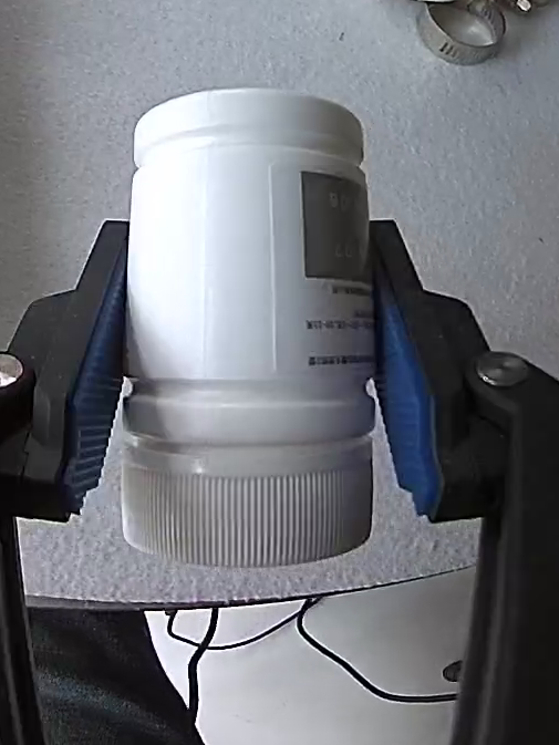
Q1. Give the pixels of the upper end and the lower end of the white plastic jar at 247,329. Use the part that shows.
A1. 244,90 and 250,566

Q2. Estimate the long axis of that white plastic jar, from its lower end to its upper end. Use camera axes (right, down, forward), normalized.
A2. x=-0.02, y=-1.00, z=-0.01

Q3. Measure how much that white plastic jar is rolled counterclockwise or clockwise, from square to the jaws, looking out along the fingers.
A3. 1 deg counterclockwise

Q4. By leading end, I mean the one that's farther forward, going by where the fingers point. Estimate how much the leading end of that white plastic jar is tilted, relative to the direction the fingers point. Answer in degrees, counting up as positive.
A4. 50

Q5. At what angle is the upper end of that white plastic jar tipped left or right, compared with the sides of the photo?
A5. 1 deg left

